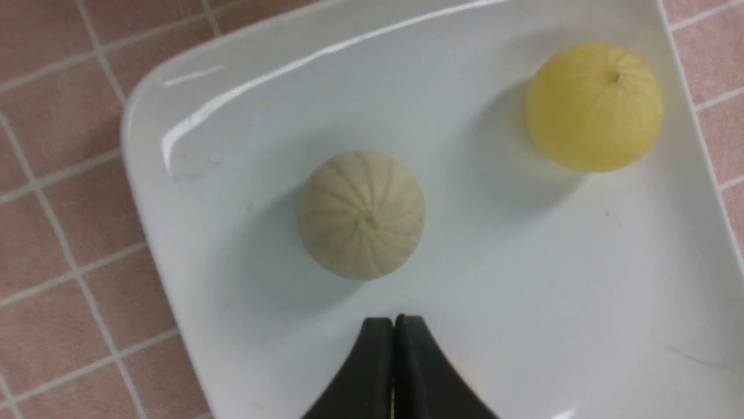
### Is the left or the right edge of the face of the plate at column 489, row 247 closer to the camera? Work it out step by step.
Normal (right, down, forward): [0.13, 0.03, -0.99]
Result: left

